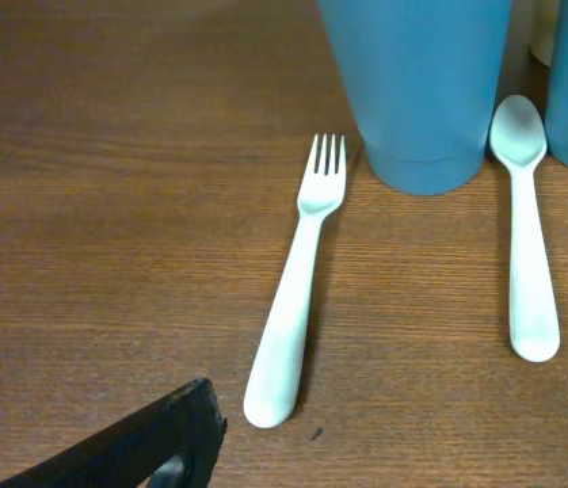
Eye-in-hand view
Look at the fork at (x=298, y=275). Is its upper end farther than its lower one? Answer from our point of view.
yes
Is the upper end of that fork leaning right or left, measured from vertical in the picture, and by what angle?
right by 14 degrees
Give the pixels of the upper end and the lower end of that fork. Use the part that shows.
(x=333, y=134) and (x=262, y=428)
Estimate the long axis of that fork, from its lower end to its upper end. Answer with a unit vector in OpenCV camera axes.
(0.22, -0.83, 0.51)
